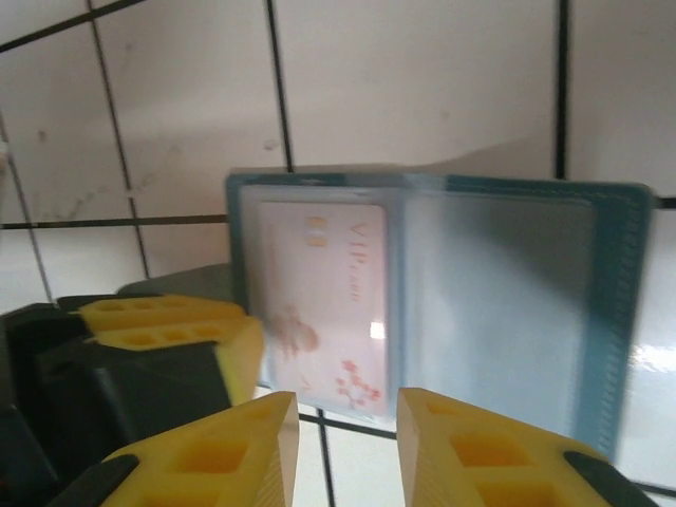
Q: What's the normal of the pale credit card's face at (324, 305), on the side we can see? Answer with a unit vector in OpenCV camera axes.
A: (-0.45, 0.24, -0.86)
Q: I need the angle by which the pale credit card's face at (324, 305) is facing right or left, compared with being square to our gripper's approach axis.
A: Left by 27°
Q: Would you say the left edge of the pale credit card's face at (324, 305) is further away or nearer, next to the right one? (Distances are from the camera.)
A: Further away
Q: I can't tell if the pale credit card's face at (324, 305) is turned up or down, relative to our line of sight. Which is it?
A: Down
